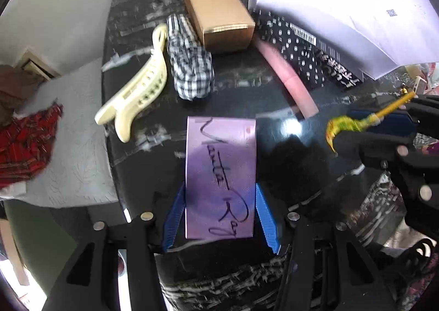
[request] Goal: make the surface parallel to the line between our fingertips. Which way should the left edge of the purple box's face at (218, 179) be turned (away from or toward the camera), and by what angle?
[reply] turn it 4° away from the camera
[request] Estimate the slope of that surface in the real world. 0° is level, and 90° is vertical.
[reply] 5°
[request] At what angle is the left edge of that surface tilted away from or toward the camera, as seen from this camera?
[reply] 4° toward
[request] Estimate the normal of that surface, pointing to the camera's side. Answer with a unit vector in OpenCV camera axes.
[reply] [0.08, -0.13, -0.99]
